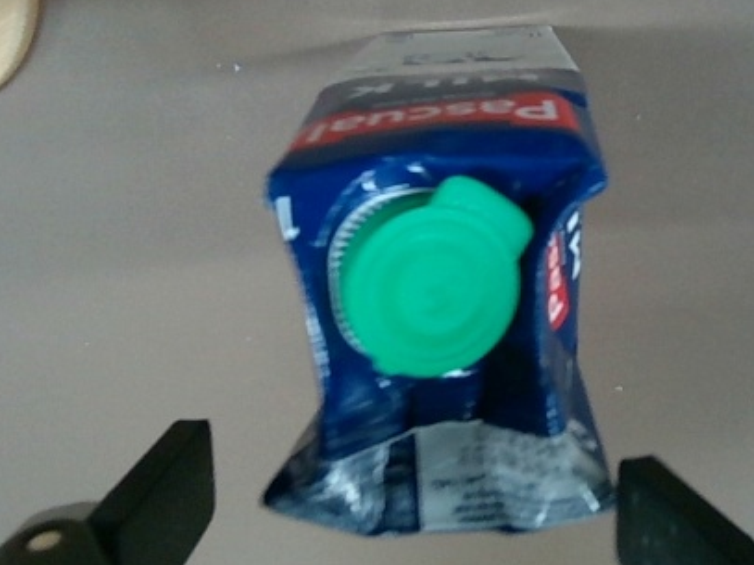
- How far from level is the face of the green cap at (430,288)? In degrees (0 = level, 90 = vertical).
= 13 degrees
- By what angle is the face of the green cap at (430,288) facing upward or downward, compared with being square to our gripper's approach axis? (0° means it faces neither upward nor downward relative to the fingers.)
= 3 degrees down
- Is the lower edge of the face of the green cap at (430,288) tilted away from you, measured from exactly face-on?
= Yes
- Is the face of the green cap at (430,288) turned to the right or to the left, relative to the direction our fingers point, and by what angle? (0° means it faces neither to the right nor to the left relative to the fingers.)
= 5 degrees right
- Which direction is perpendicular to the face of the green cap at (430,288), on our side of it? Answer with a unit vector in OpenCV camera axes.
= x=-0.04, y=0.26, z=-0.96
